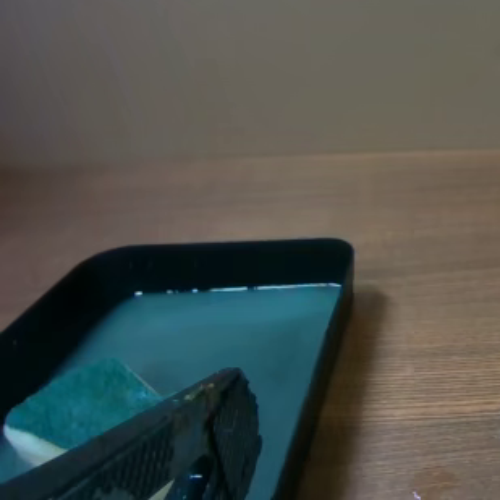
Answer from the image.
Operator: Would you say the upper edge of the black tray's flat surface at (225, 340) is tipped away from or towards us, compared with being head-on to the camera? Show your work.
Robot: Normal (right, down, forward): [-0.26, -0.82, -0.51]
Result: Away
